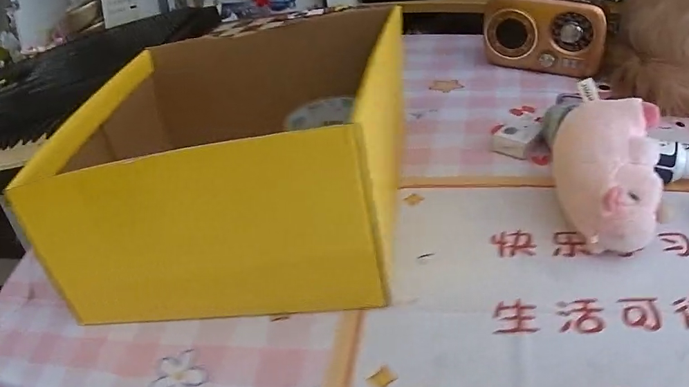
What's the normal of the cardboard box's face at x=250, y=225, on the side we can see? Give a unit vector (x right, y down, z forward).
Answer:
x=-0.12, y=0.59, z=-0.80
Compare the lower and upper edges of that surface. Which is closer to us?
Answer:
Upper.
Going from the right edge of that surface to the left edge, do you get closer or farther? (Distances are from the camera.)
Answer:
Farther.
